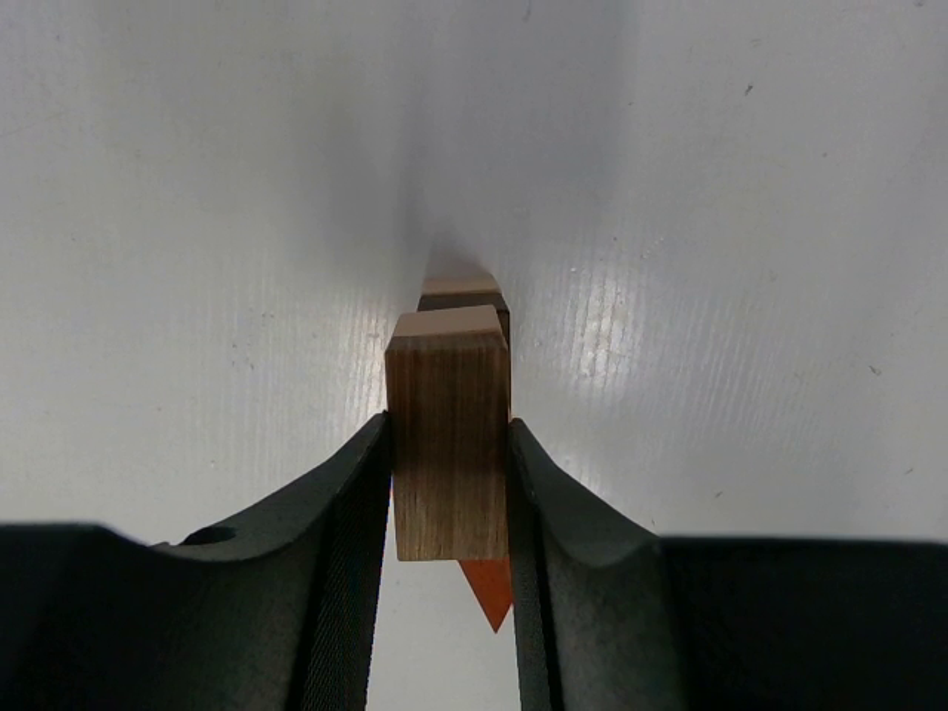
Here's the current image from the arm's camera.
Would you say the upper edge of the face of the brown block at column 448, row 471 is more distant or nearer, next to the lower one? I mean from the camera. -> Nearer
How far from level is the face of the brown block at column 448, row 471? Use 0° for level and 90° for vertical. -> 3 degrees
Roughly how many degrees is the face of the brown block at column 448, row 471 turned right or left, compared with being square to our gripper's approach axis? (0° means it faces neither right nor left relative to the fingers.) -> 1 degree right
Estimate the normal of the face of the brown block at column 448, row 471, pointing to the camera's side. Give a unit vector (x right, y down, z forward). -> (0.01, 0.25, -0.97)
